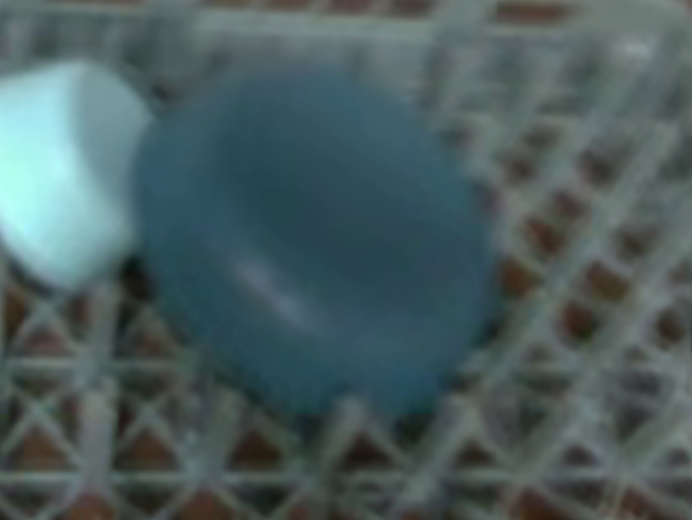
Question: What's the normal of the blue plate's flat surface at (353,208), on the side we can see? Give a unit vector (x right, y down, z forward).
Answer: [0.45, -0.49, -0.75]

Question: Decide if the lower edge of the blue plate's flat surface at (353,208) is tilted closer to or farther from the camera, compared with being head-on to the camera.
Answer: closer

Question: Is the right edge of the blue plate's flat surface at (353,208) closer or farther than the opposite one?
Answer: farther

